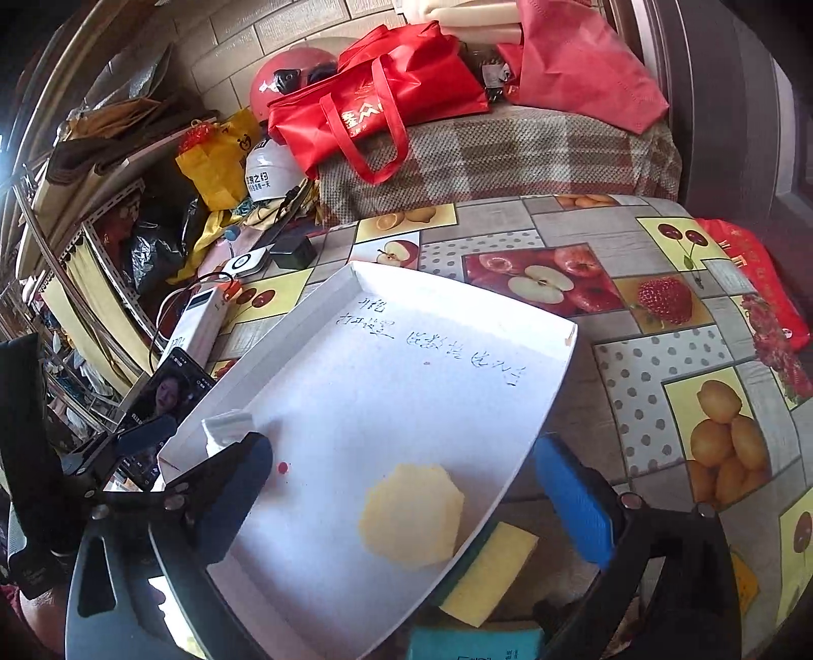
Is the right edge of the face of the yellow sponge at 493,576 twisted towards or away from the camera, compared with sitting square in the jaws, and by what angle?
towards the camera by 17 degrees
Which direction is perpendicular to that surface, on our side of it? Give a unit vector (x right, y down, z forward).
(-0.27, -0.67, -0.69)
